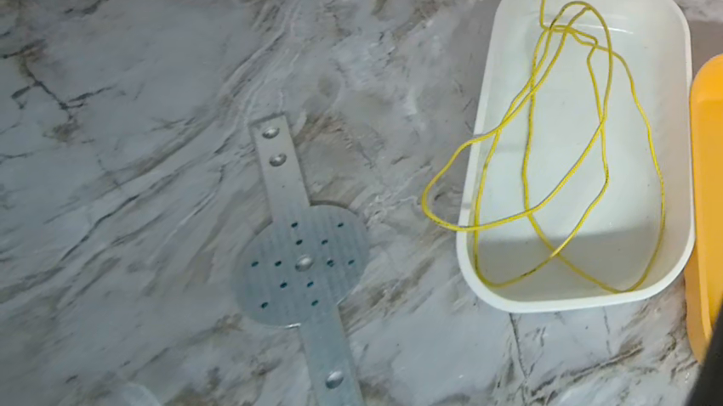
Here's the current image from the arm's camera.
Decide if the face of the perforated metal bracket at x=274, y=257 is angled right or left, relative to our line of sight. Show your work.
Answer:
Normal (right, down, forward): (-0.07, -0.26, -0.96)
Result: Left
